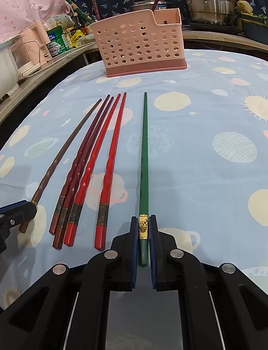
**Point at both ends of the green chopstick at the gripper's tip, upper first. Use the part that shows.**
[145, 92] and [142, 266]

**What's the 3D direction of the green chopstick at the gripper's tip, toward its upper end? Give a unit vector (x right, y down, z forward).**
(0.05, -0.80, 0.60)

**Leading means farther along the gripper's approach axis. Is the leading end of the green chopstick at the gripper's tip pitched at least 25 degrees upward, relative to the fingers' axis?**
Yes.

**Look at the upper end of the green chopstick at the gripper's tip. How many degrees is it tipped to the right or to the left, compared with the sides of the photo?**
Right by 1 degree.

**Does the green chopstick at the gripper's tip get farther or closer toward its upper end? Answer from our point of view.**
Farther.

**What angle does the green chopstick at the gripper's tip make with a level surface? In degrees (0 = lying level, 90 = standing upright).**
2 degrees.

